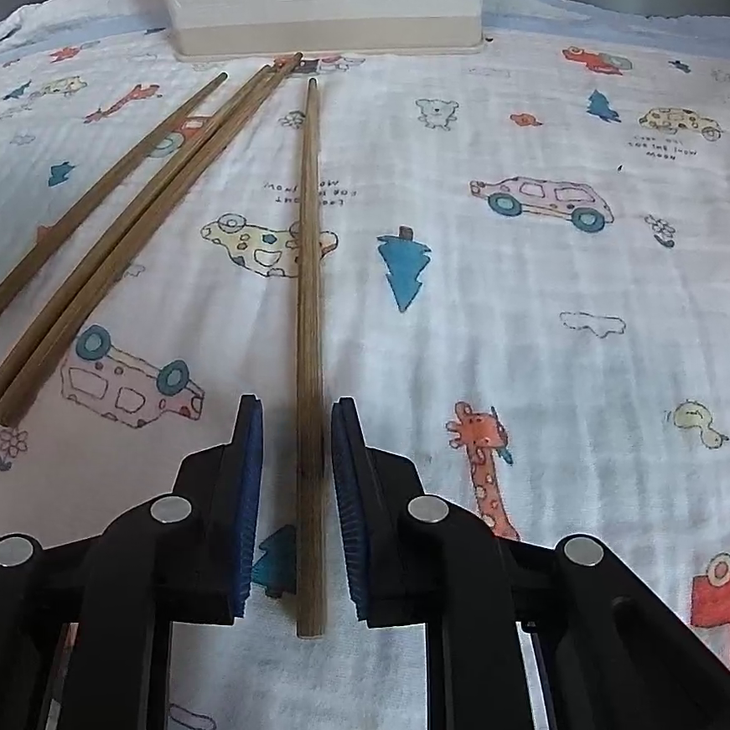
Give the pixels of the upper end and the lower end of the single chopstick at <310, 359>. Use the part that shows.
<307, 79> and <308, 637>
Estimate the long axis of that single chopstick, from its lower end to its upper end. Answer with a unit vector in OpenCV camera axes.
x=-0.06, y=-0.86, z=0.51
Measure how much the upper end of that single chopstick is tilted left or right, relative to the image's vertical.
0°.
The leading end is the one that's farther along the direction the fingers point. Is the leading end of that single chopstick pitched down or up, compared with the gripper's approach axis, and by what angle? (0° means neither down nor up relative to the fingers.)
Up by 36°.
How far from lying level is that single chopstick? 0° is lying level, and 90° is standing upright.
1°.
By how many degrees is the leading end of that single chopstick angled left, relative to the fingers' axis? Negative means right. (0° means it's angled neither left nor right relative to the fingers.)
-1
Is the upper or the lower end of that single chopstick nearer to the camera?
Lower.
